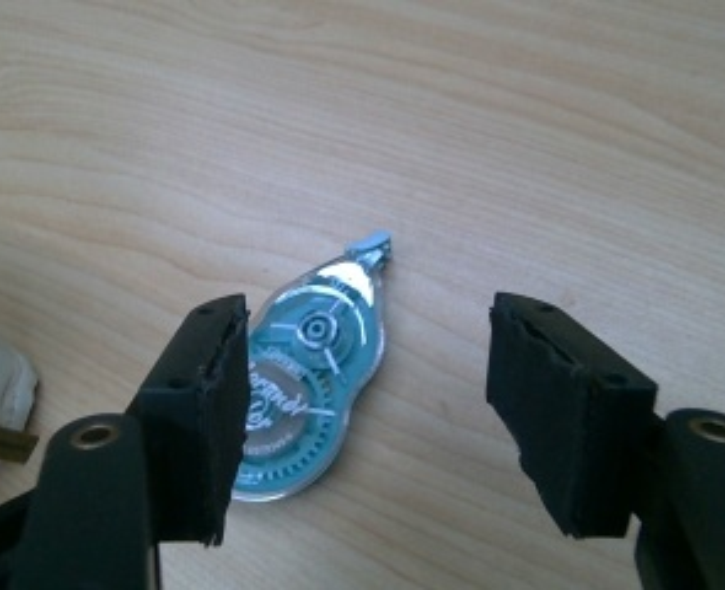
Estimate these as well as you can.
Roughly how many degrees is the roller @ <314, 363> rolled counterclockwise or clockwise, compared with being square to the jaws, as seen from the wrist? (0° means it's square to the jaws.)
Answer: Clockwise by 24°
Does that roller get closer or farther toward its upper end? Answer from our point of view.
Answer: Farther
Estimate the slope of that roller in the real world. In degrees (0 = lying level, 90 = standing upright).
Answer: 3°
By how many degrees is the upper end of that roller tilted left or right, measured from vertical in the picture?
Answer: Right by 21°
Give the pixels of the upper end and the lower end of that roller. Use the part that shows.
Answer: <366, 227> and <259, 509>
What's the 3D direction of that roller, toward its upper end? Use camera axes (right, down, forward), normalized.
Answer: x=0.33, y=-0.89, z=0.30
